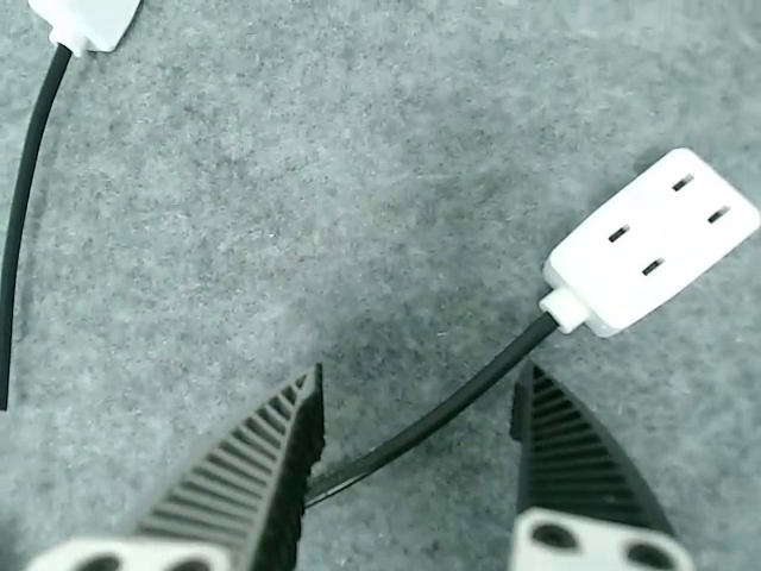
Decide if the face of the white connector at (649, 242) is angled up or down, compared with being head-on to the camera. Up
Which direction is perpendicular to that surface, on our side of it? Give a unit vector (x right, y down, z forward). (-0.21, -0.24, -0.95)
